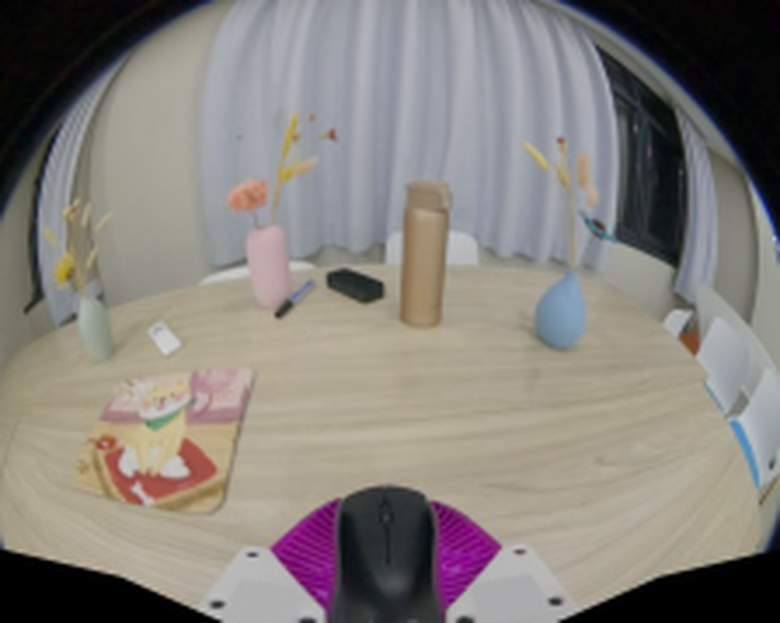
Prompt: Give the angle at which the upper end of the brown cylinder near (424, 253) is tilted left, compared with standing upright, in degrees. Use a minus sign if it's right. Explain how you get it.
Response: Ends: upper (430, 181); lower (418, 325)
Axis, lower to upper (right, down, forward): x=0.04, y=-0.90, z=-0.44
Up: x=0.03, y=-0.90, z=-0.44
Result: 0

